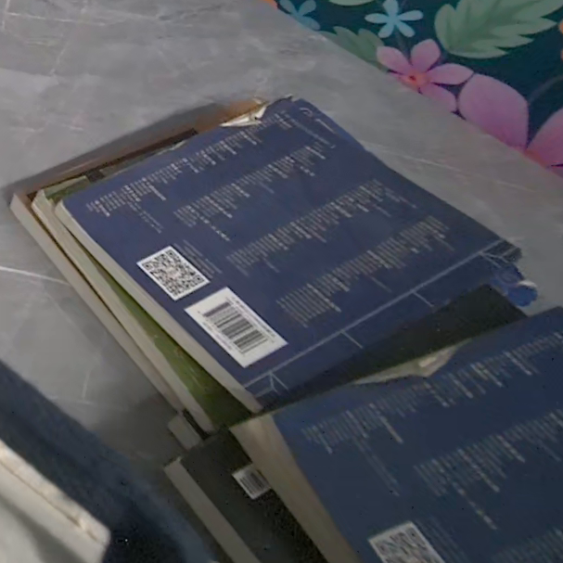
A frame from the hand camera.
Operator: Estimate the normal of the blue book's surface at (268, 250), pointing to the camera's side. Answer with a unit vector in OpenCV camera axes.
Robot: (0.45, -0.54, -0.71)
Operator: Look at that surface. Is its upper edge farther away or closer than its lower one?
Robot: farther away
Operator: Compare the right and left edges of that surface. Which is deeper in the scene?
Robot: the right edge
